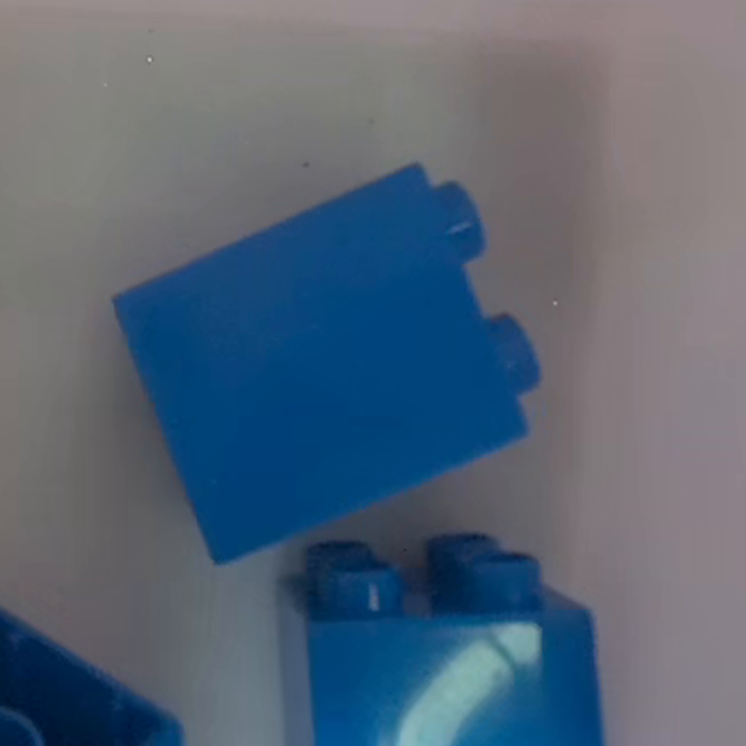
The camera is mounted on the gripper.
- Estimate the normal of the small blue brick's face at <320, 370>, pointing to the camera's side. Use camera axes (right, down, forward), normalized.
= [0.21, 0.00, -0.98]
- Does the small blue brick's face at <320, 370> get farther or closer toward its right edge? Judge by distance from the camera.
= Farther
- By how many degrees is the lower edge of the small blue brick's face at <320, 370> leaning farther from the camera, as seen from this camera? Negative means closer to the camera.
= 0
